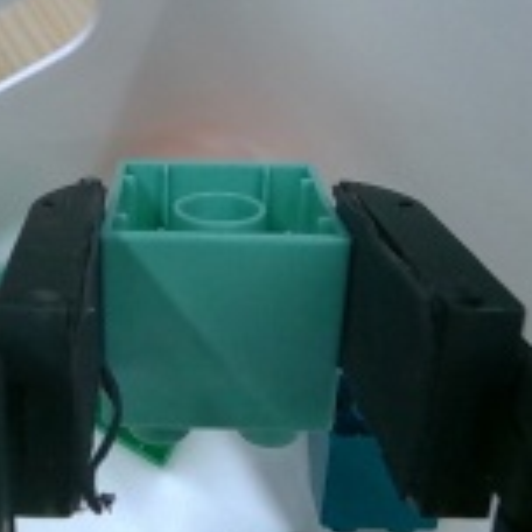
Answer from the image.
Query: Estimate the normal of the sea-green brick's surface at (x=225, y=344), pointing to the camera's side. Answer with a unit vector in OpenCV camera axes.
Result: x=0.03, y=0.39, z=-0.92
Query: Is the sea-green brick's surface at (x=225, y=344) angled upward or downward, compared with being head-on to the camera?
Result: down
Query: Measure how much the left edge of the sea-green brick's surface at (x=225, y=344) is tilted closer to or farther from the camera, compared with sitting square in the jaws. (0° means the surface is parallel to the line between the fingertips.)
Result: farther by 6 degrees
